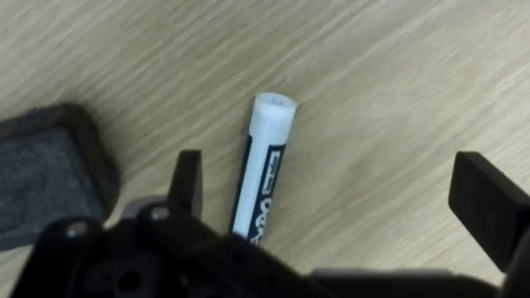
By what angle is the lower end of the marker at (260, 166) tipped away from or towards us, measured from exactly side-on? 23 degrees away from us
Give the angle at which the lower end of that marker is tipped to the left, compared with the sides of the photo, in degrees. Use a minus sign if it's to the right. 11
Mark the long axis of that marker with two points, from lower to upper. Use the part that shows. (245, 241) and (275, 93)
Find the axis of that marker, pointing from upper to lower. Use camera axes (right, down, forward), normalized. x=-0.19, y=0.92, z=0.35
